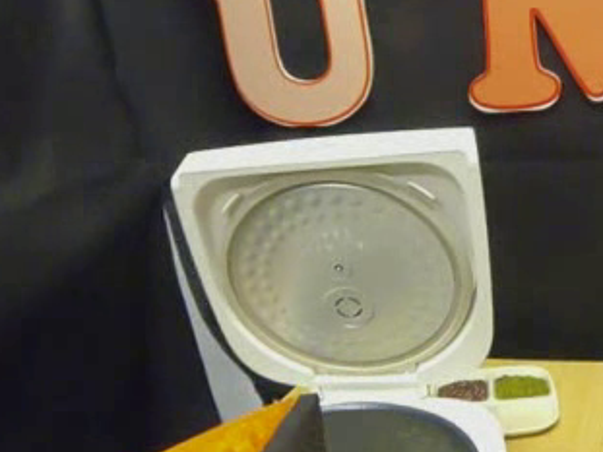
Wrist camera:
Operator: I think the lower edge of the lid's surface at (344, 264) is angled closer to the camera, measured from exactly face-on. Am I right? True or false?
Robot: False
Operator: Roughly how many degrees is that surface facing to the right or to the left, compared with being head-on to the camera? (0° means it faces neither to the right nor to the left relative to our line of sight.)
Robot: 16° to the left
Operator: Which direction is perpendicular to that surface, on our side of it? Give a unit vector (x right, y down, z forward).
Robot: [-0.29, 0.48, -0.83]
